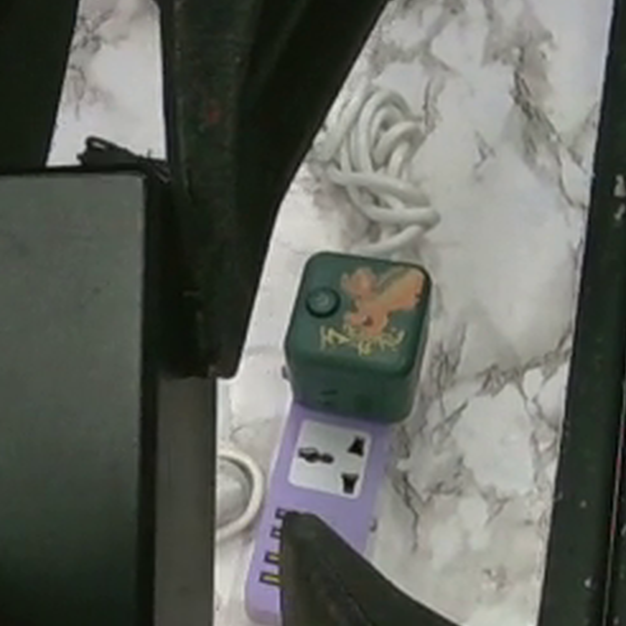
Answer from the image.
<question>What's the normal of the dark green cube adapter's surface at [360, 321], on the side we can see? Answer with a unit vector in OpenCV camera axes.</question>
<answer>x=-0.06, y=-0.44, z=-0.90</answer>
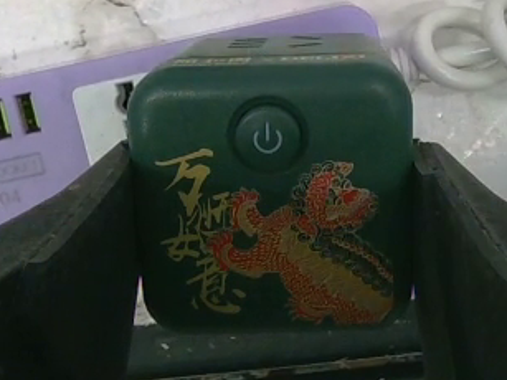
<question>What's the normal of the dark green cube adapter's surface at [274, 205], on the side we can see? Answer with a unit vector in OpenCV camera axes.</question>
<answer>x=-0.11, y=0.28, z=-0.95</answer>
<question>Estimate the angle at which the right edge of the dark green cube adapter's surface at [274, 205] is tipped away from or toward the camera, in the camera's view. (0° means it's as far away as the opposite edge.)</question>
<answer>5 degrees toward the camera.</answer>
